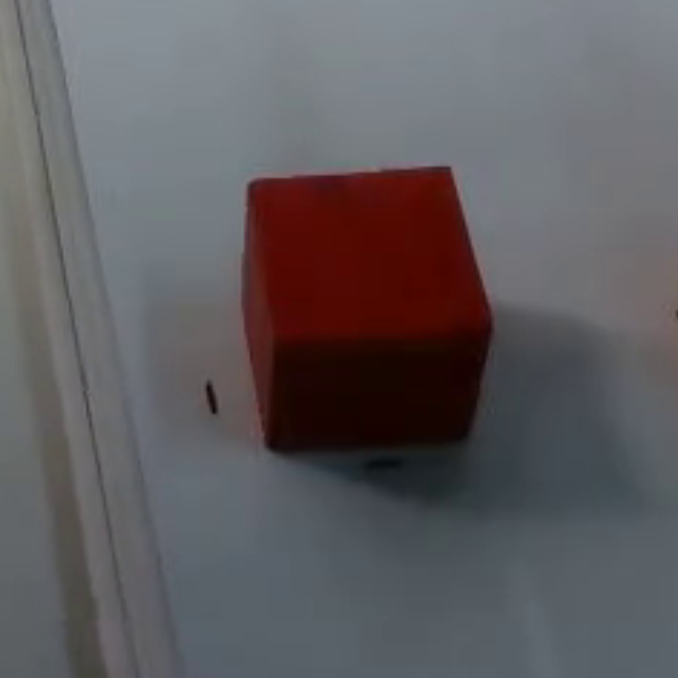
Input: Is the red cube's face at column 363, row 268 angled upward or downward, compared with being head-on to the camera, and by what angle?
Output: Up by 38 degrees.
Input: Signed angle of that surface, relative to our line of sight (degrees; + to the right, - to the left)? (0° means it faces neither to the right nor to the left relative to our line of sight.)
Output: 5
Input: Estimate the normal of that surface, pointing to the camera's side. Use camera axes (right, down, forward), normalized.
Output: [0.07, -0.58, -0.81]
